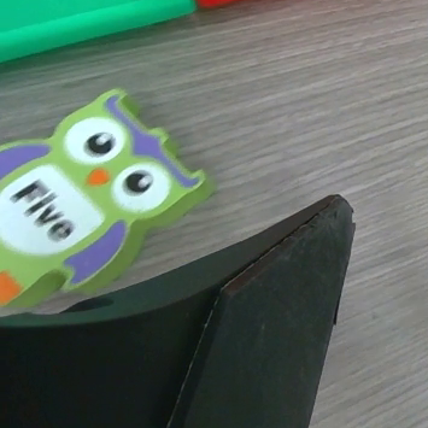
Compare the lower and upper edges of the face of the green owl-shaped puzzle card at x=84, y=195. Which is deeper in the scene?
upper
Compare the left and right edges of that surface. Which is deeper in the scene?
left
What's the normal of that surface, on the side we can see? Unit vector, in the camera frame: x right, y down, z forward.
x=-0.16, y=-0.19, z=-0.97
